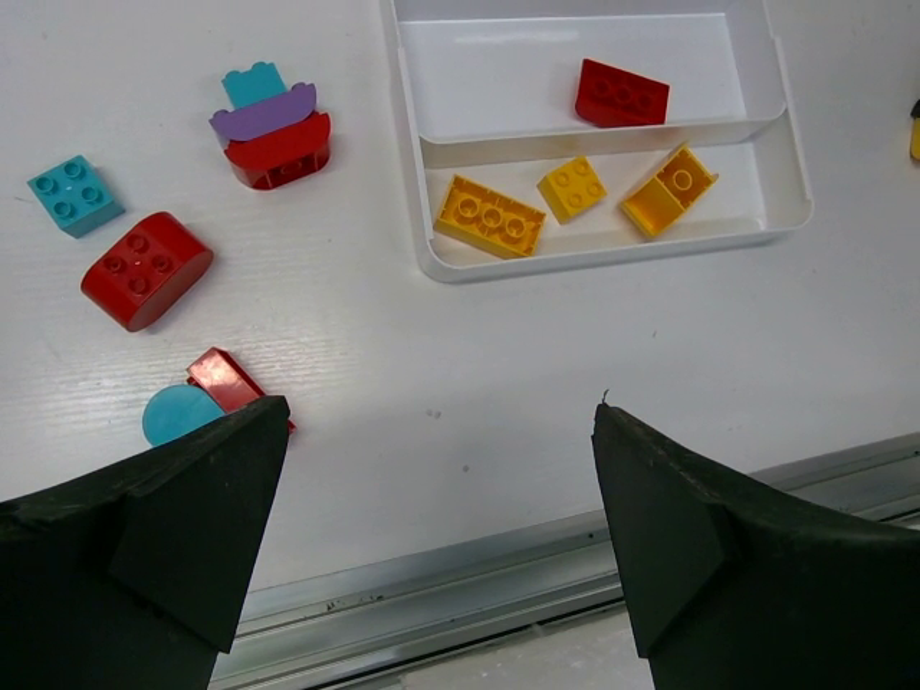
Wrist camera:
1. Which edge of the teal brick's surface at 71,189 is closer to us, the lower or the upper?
the lower edge
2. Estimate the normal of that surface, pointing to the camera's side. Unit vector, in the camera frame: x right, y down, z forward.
(0.24, -0.08, -0.97)
